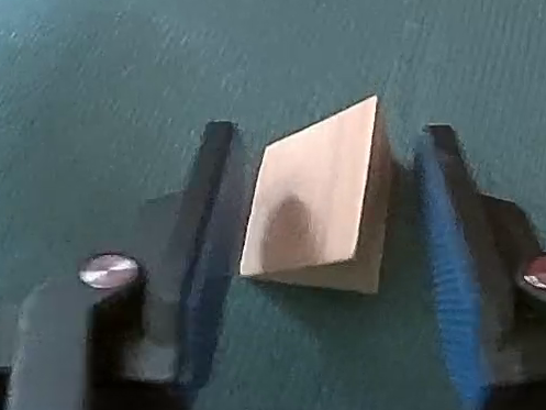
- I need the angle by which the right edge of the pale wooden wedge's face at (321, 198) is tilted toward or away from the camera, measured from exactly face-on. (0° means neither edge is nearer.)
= 46° toward the camera
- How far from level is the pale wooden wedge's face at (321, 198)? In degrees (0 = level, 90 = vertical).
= 33°
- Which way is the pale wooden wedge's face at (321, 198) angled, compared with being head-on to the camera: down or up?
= up
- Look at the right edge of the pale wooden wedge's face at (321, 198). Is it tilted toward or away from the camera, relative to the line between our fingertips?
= toward the camera
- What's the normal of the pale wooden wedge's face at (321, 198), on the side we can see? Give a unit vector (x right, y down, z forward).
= (-0.74, -0.26, -0.62)
